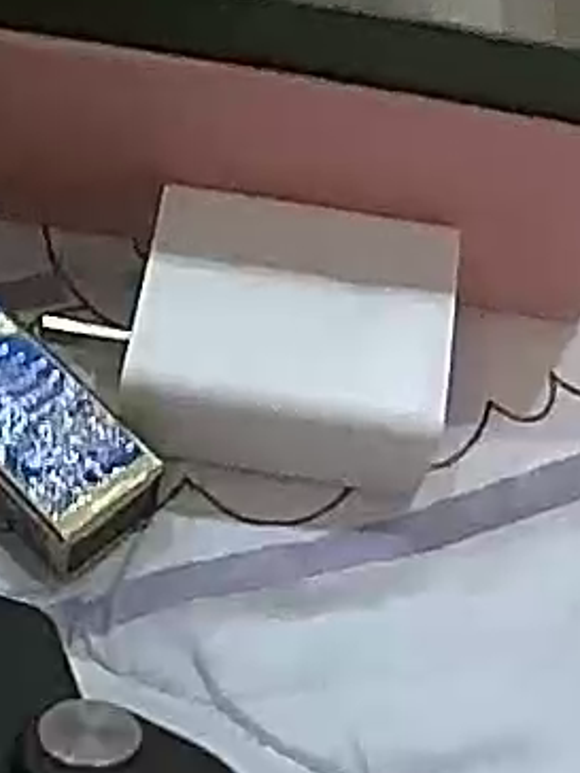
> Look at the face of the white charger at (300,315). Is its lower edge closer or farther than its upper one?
closer
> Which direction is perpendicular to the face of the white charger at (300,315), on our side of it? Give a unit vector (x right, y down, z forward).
x=0.11, y=-0.46, z=-0.88
